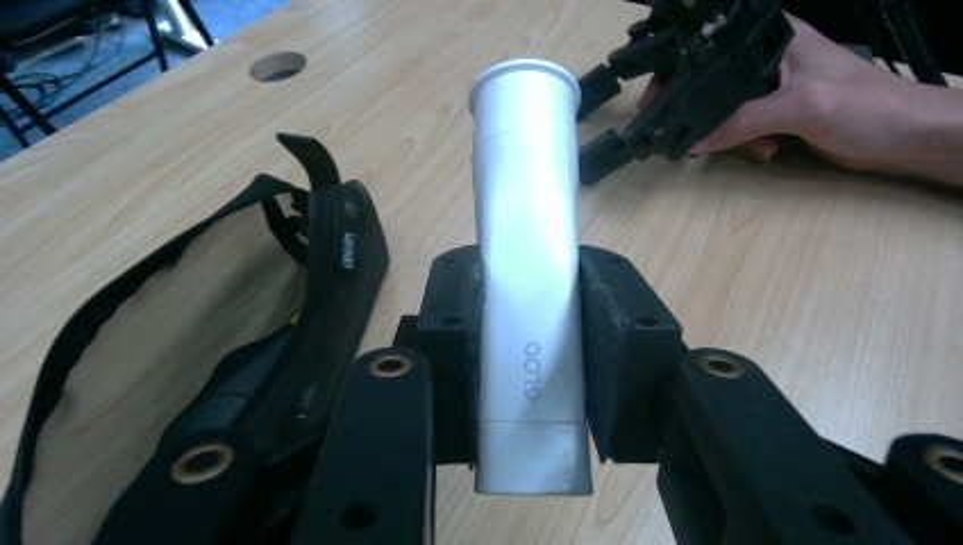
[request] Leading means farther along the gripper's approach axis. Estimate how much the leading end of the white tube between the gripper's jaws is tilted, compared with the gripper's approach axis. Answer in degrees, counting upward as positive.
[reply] 52
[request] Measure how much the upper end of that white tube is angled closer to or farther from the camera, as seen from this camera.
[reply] 23° farther
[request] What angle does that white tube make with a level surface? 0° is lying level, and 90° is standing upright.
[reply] 17°
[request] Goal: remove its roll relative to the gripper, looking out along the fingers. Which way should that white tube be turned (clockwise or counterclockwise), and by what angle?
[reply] turn it 1° CW
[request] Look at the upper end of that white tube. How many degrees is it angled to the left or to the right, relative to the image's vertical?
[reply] 3° left
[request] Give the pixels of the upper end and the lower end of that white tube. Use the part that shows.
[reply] (517, 59) and (539, 494)
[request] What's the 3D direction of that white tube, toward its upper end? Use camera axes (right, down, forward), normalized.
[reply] (-0.01, -0.94, 0.34)
